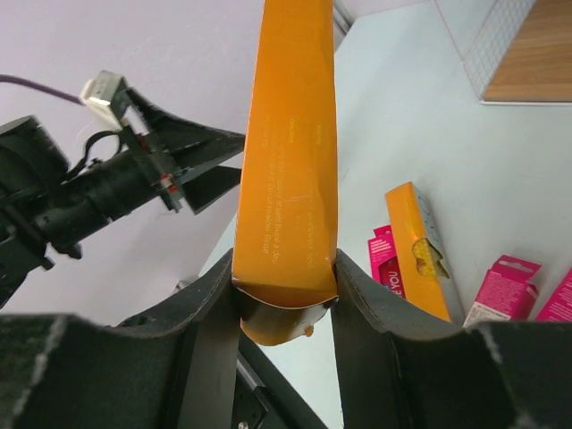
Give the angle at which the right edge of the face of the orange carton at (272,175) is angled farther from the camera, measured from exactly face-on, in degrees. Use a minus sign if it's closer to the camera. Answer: 4
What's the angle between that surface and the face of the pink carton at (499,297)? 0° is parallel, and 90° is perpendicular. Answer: 47°
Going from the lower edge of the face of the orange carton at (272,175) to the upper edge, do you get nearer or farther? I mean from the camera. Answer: farther
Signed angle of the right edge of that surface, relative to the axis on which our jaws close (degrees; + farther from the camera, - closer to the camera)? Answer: 7
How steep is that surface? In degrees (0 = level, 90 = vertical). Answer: 48°
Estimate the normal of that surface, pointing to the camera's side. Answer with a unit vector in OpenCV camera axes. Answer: [0.09, -0.42, -0.90]
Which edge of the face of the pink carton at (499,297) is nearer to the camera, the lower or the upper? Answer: lower
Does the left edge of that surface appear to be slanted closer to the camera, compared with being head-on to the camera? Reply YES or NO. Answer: NO
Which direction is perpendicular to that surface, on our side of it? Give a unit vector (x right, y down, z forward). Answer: [-0.65, -0.45, -0.61]
